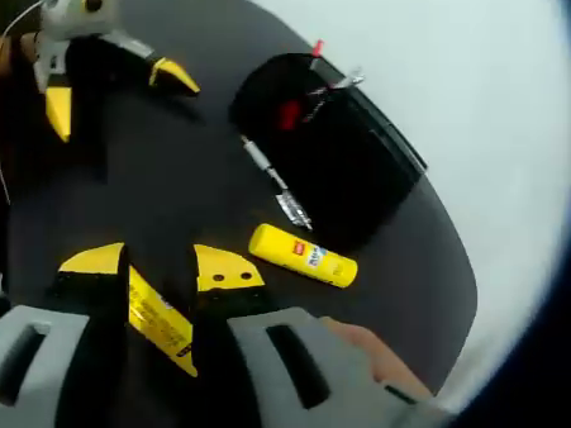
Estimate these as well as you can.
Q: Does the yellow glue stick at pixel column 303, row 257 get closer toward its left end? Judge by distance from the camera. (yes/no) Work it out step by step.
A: Ends: left column 252, row 236; right column 354, row 277
Axis, right to left (right, down, forward): [-0.85, -0.40, -0.33]
Result: Yes
